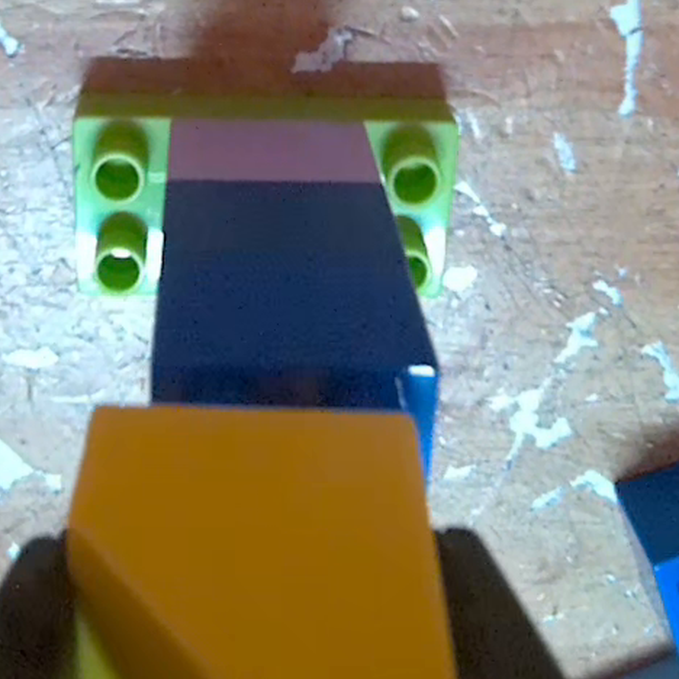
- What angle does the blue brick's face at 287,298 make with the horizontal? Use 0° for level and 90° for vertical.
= 89 degrees
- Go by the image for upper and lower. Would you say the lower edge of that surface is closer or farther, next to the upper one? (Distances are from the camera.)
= closer
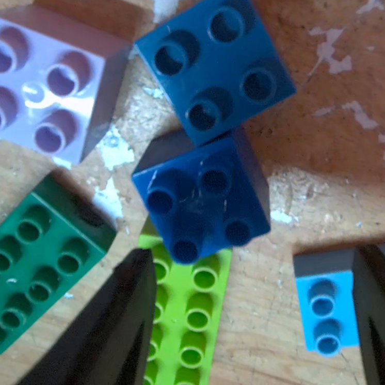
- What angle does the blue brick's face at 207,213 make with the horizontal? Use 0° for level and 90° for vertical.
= 10 degrees
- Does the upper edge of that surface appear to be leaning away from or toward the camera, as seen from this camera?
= toward
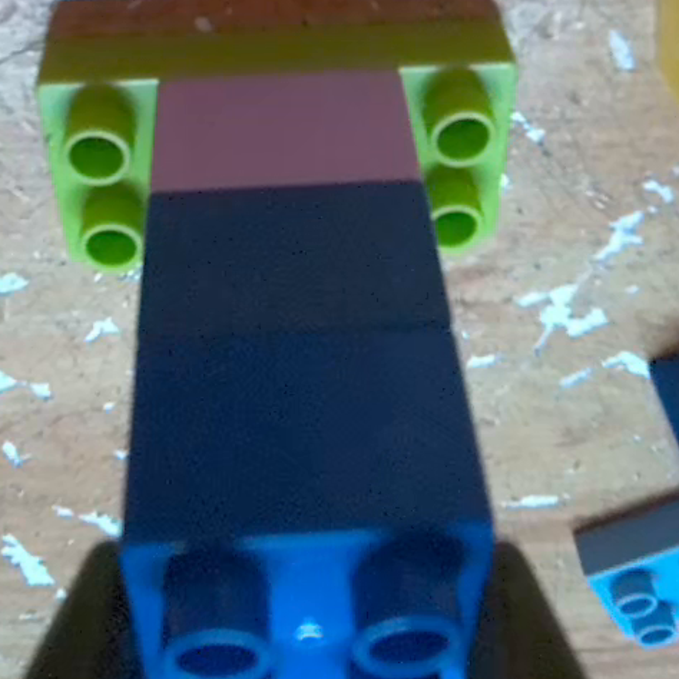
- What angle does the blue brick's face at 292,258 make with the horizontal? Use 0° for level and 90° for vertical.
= 90 degrees
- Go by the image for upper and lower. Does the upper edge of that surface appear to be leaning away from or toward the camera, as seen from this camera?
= away
